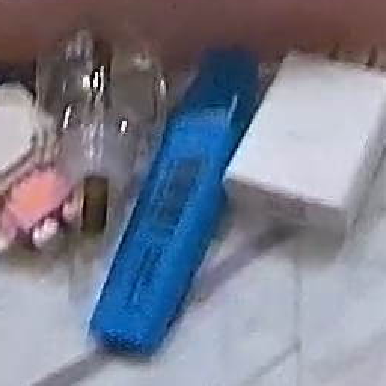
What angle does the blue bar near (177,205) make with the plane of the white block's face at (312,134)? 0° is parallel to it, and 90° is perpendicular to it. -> 4°.
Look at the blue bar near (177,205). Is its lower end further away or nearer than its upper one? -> Nearer.
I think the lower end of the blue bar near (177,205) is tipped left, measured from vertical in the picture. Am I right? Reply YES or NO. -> YES
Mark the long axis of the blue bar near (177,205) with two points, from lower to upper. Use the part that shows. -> (116,357) and (234,49)
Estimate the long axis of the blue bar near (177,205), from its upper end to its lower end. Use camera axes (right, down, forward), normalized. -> [-0.31, 0.88, -0.36]
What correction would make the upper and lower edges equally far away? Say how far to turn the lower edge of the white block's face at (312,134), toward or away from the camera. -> Turn it away from the camera by 32°.
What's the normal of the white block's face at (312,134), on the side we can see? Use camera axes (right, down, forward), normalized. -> [-0.12, -0.48, -0.87]
